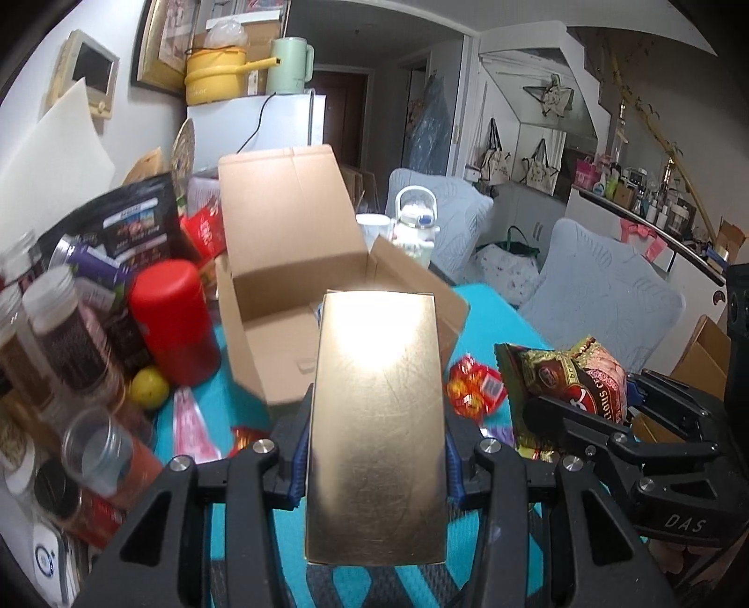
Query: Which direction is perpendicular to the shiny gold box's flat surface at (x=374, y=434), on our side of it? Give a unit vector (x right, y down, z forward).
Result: [0.05, -0.52, -0.86]
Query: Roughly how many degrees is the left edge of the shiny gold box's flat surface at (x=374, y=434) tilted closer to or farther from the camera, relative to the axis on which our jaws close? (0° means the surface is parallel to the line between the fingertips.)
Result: 2 deg closer to the camera
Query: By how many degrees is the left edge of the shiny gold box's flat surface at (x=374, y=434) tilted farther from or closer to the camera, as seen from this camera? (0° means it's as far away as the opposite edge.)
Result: 3 deg closer to the camera
